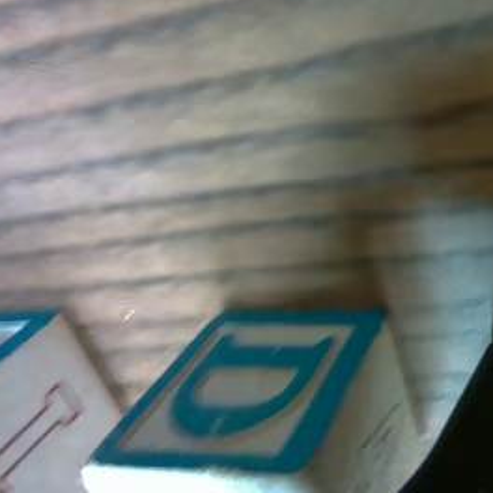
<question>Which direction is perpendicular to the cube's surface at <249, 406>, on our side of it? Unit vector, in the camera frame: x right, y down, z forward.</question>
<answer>(-0.31, -0.82, -0.47)</answer>
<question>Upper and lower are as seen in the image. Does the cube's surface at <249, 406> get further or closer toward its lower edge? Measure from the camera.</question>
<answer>Closer</answer>
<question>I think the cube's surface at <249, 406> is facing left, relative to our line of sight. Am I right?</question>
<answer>Yep</answer>
